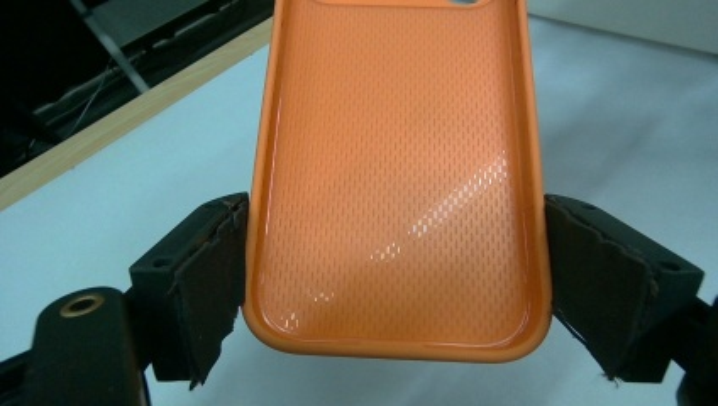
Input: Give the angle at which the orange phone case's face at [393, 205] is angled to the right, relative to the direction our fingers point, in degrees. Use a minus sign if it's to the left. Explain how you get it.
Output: Normal (right, down, forward): (-0.04, -0.27, -0.96)
Fingers: (0.00, -0.30, 0.95)
Result: -3
